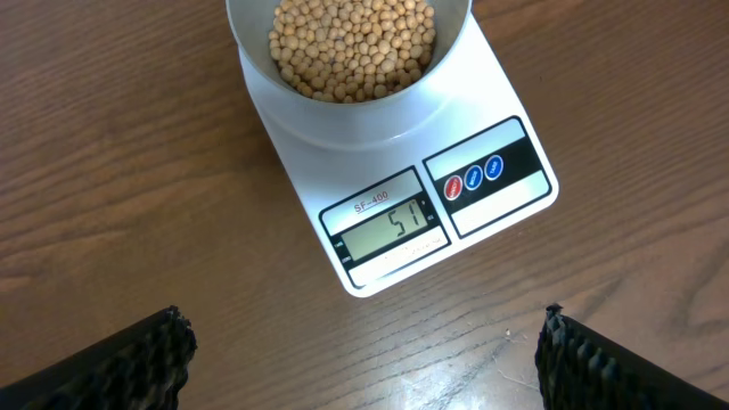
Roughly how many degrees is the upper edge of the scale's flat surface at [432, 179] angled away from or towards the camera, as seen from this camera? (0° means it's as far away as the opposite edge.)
Away by 4 degrees
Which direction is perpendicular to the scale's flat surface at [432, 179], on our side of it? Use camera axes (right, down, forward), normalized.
(0.02, 0.01, -1.00)
